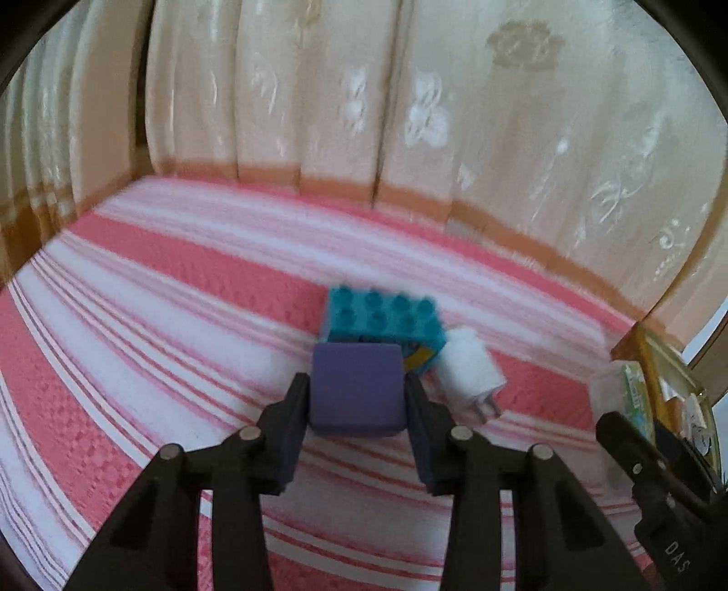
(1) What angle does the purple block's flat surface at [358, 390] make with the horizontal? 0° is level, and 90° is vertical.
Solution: 14 deg
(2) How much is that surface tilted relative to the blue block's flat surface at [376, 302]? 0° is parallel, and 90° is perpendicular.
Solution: 12 deg
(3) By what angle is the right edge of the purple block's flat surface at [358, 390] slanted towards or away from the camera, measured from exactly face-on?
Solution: 4 deg away
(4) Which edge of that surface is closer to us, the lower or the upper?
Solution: Lower
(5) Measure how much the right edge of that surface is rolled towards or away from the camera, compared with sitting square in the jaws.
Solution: 2 deg away
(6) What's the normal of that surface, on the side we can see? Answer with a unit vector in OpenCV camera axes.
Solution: x=0.08, y=-0.58, z=-0.81
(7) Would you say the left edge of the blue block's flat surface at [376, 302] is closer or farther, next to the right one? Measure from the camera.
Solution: Closer
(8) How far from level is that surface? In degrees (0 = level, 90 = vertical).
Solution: 7 deg
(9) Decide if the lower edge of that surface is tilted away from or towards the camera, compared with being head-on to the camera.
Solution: Towards
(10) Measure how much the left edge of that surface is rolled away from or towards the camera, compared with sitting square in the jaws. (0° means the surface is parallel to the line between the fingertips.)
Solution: 13 deg towards
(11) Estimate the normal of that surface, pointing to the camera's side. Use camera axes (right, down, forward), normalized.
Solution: x=0.26, y=-0.64, z=-0.73
